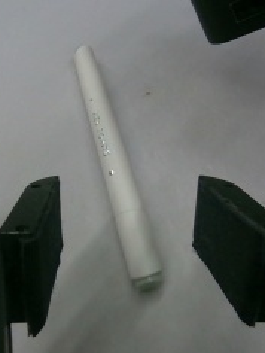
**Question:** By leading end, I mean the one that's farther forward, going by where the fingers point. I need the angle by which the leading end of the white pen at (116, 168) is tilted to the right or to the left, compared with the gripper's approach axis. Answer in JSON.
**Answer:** {"direction": "left", "degrees": 15}

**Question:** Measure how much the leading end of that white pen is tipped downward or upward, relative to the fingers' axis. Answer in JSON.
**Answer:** {"direction": "up", "degrees": 37}

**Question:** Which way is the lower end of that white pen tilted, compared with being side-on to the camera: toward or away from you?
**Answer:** Toward

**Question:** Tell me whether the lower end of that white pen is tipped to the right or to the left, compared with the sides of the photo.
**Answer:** Right

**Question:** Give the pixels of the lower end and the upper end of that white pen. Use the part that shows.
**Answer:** (151, 289) and (79, 47)

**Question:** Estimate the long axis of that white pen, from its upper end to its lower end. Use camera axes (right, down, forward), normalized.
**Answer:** (0.26, 0.79, -0.56)

